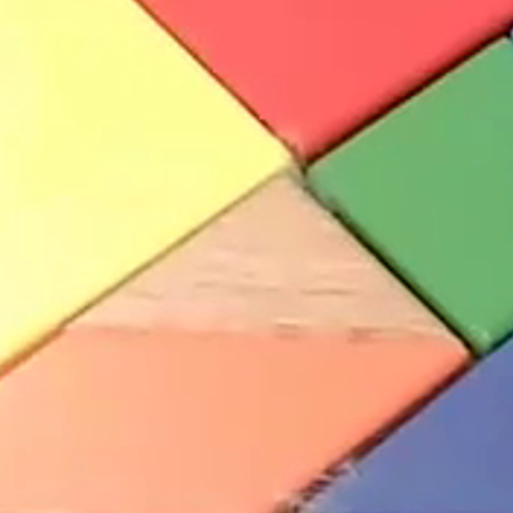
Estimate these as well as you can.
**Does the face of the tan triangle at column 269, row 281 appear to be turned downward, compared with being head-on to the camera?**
No

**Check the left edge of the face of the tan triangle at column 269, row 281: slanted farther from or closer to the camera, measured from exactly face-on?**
Farther from the camera

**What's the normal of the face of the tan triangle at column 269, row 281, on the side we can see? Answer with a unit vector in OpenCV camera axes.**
x=-0.22, y=-0.51, z=-0.83

